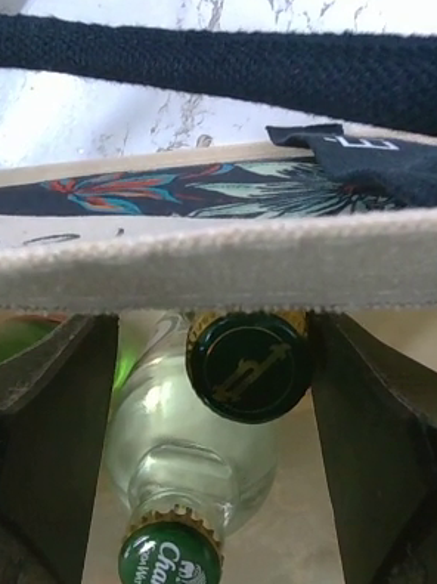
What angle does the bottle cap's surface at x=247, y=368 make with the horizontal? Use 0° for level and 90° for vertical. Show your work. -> Normal (right, down, forward): (-0.03, 0.26, -0.96)
Up: (-0.05, 0.25, -0.97)
Result: 1 deg.
